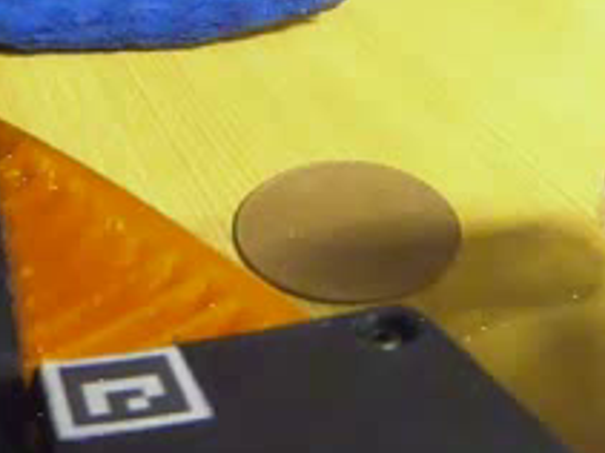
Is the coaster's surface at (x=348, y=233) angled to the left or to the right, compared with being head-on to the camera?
To the right
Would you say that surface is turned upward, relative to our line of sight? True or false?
True
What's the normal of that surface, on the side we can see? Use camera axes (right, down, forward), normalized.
[0.24, -0.69, -0.68]
